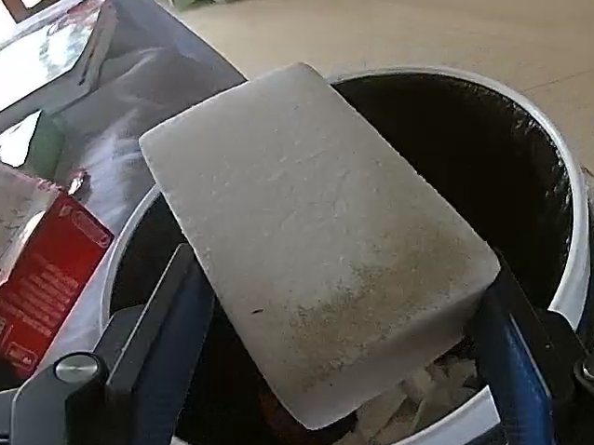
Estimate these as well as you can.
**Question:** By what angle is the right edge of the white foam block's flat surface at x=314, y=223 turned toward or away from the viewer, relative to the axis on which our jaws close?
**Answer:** 8° toward the viewer.

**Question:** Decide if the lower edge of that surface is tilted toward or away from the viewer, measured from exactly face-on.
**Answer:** Toward the viewer.

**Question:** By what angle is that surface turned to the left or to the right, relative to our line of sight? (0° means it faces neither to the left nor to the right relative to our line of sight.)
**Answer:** 11° to the left.

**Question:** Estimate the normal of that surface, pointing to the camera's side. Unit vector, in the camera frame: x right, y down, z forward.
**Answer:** x=-0.19, y=-0.53, z=-0.82

